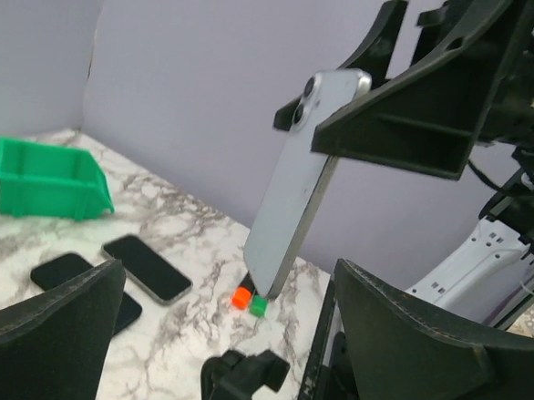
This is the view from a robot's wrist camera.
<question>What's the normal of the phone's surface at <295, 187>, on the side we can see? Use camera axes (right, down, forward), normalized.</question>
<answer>(-0.90, -0.26, -0.36)</answer>
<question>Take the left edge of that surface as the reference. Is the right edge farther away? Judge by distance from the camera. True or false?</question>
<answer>false</answer>
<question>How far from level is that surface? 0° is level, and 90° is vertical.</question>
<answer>90°</answer>
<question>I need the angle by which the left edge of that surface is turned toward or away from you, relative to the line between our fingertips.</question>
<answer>66° away from me</answer>
